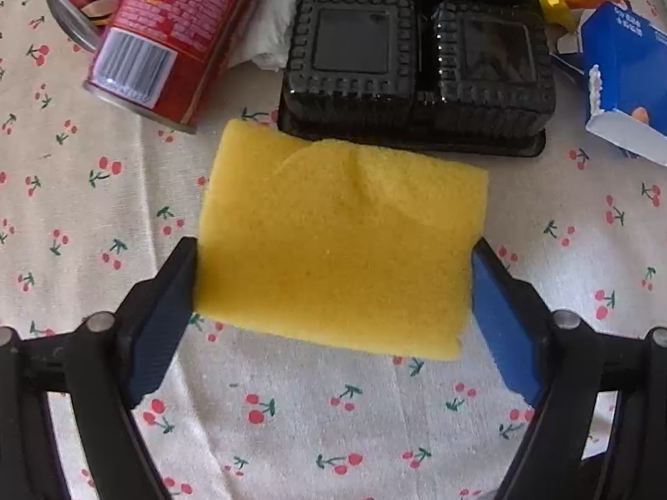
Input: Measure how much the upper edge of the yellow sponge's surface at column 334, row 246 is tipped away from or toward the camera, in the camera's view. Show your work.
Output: Normal (right, down, forward): [0.04, 0.04, -1.00]
Result: Toward the camera by 2°.
